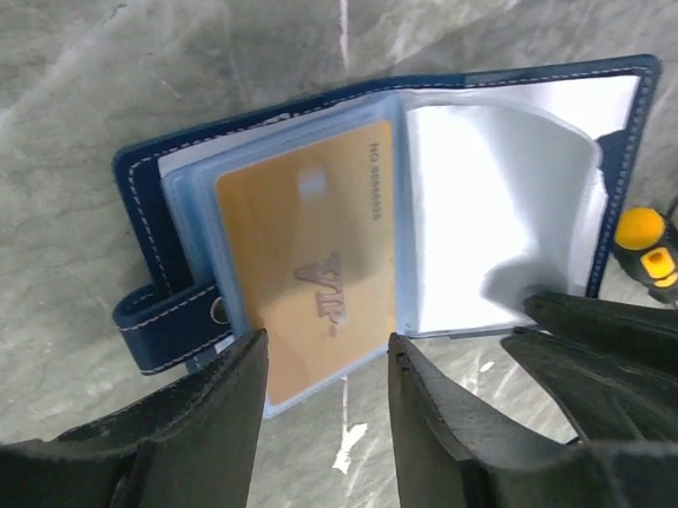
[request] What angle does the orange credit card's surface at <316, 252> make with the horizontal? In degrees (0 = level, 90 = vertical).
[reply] 3°
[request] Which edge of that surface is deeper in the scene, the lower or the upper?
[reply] lower
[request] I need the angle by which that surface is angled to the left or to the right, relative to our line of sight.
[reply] 33° right
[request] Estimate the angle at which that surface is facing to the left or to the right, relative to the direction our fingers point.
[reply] 34° right
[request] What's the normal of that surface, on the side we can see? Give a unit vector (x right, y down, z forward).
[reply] (0.53, 0.42, -0.74)
